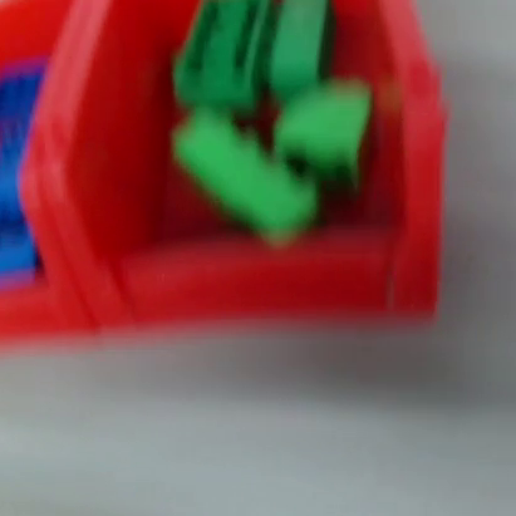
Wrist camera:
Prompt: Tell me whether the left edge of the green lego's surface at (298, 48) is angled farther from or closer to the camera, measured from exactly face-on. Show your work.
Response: Normal (right, down, forward): x=-0.21, y=-0.33, z=-0.92
Result: Farther from the camera

